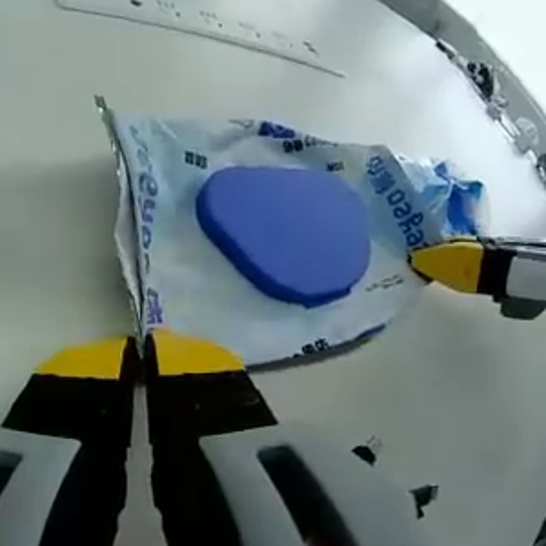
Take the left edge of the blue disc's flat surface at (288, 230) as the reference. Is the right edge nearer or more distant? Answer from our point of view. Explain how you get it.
Normal (right, down, forward): x=0.56, y=-0.43, z=-0.71
Result: More distant
